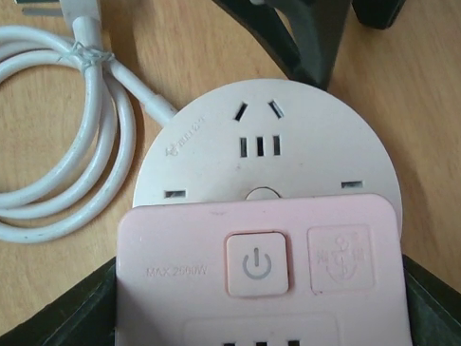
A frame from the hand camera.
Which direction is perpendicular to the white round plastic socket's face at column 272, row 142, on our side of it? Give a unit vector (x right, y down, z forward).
(-0.16, -0.15, -0.98)
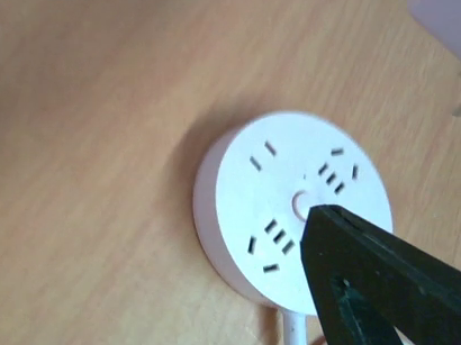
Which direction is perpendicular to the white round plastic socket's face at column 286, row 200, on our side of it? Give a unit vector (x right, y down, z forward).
(0.43, -0.13, -0.89)
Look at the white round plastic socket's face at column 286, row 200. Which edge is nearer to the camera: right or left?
left
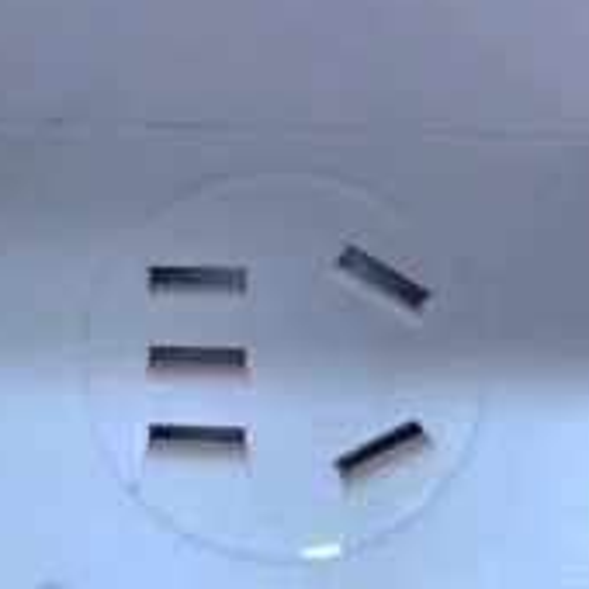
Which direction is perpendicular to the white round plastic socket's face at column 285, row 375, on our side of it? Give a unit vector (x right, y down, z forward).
(-0.05, 0.44, -0.90)
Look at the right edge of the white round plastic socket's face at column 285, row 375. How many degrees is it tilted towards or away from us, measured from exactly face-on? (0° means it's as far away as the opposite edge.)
4° towards
